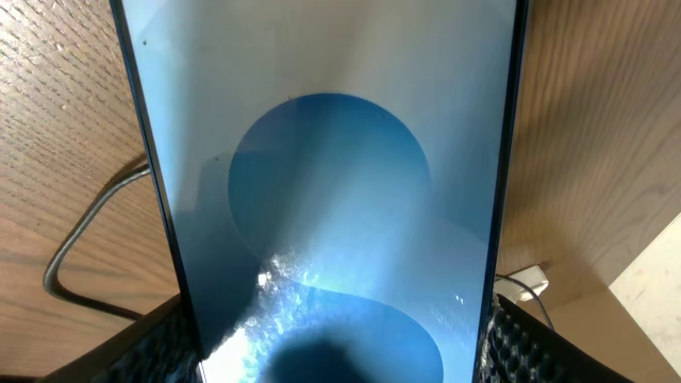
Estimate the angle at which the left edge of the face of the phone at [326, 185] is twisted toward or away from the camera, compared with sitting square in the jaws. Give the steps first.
Normal (right, down, forward): x=0.00, y=0.31, z=-0.95
Line between the fingertips: x=1.00, y=0.01, z=-0.01
Result: 1 degree toward the camera.
